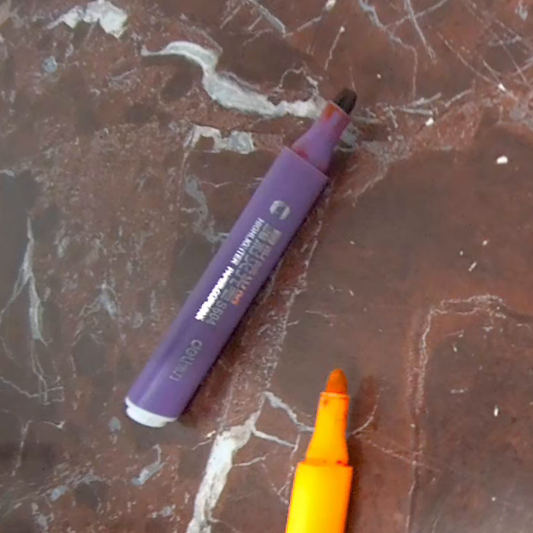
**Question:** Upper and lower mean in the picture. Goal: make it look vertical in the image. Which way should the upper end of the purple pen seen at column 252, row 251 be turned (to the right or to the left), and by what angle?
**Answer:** turn it 32 degrees to the left

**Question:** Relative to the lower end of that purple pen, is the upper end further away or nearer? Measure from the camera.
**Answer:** nearer

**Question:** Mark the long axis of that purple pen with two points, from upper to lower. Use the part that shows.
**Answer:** column 352, row 90 and column 145, row 425

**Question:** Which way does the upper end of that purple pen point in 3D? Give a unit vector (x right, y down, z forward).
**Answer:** (0.51, -0.84, -0.18)

